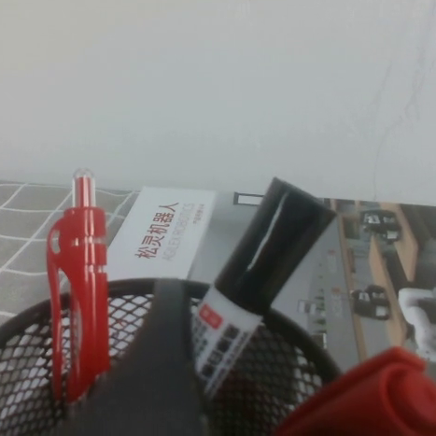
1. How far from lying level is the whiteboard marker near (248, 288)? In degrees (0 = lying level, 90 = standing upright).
51 degrees
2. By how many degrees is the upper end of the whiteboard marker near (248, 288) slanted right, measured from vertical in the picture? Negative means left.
31
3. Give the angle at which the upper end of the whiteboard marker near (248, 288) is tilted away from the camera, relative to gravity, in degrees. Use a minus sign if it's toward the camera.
22
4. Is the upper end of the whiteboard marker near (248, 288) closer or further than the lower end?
Closer
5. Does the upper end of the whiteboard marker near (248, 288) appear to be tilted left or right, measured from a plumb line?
Right
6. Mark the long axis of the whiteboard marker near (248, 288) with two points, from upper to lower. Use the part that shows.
(306, 192) and (190, 385)
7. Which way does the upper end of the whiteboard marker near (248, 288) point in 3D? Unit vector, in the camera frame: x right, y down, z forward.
x=0.48, y=-0.86, z=-0.13
